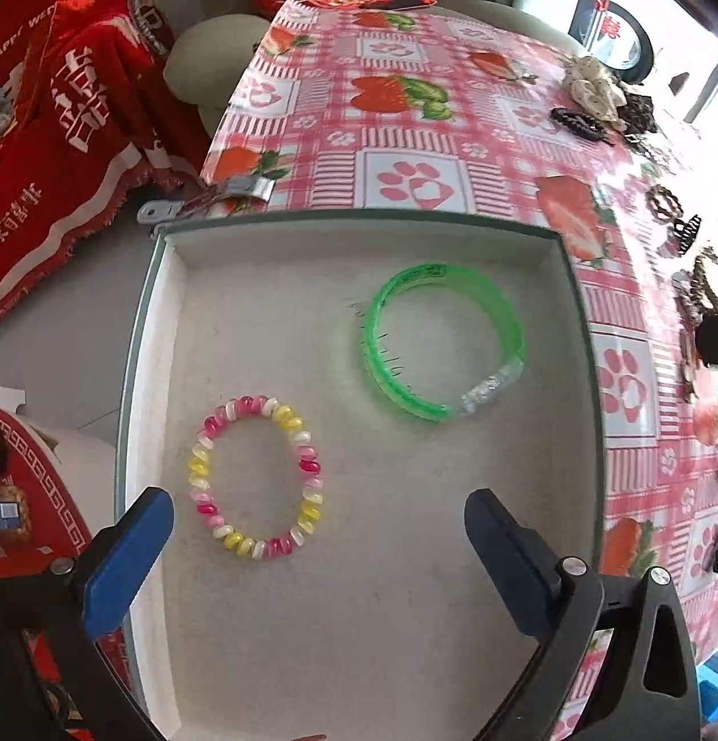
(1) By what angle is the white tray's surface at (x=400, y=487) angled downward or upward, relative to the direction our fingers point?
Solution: 27° up
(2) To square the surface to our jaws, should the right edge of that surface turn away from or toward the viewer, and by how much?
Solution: turn it 6° away from the viewer
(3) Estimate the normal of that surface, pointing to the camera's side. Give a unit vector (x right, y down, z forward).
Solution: (0.02, -0.25, -0.97)
